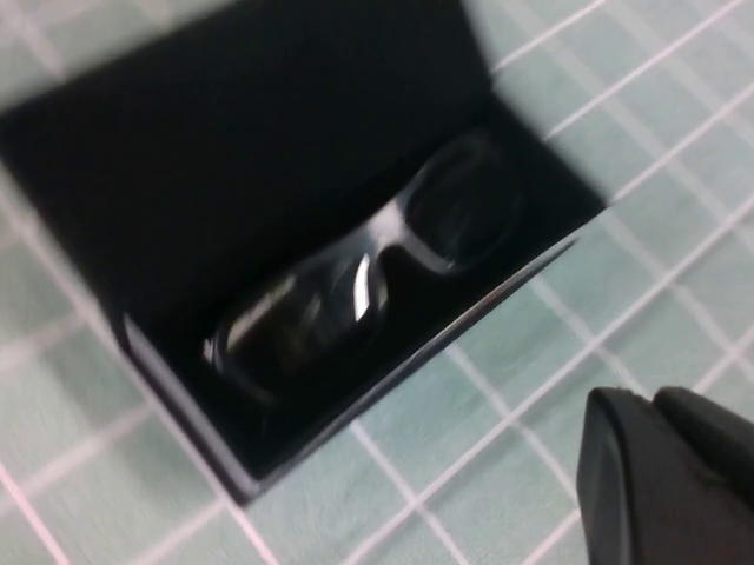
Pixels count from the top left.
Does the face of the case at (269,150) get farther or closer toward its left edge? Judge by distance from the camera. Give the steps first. Normal (right, down, forward): x=0.49, y=0.04, z=-0.87
Result: Closer.
